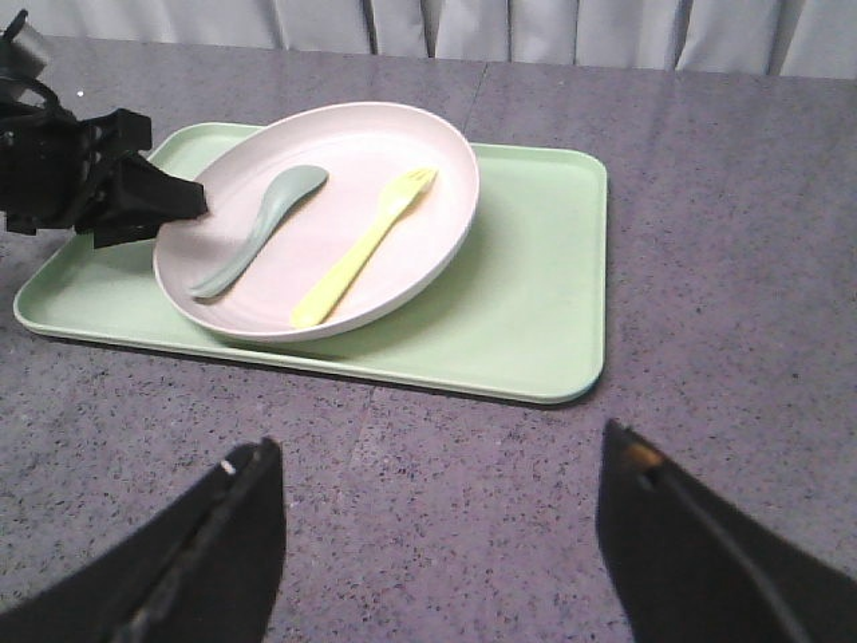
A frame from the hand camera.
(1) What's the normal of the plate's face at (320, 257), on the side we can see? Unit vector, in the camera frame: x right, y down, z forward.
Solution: [-0.03, -0.69, -0.73]
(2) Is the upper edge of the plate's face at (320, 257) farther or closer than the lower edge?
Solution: farther
